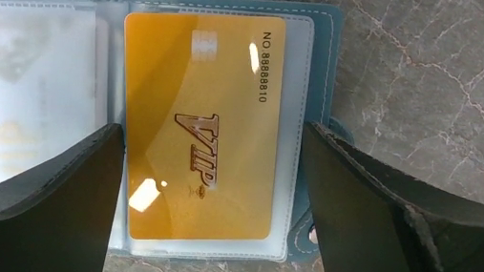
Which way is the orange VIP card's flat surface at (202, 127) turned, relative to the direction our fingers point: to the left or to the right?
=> Right.
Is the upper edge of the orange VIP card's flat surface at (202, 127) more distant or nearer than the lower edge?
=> Nearer.
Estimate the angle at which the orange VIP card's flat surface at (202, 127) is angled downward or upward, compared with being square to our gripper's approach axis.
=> Up by 35 degrees.
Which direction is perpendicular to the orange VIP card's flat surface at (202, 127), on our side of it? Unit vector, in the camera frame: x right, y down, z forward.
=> (0.17, 0.38, -0.91)
